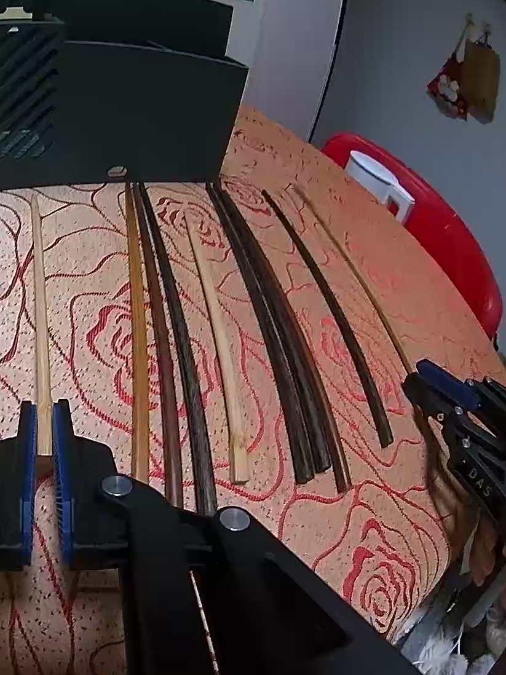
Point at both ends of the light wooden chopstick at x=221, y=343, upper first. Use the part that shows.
x=183, y=206 and x=243, y=483
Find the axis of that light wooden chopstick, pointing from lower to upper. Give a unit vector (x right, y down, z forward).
[-0.24, -0.78, 0.59]
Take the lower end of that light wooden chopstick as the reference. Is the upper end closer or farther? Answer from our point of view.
farther
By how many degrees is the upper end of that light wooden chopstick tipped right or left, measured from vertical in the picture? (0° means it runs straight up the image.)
12° left
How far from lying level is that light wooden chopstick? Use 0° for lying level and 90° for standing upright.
1°
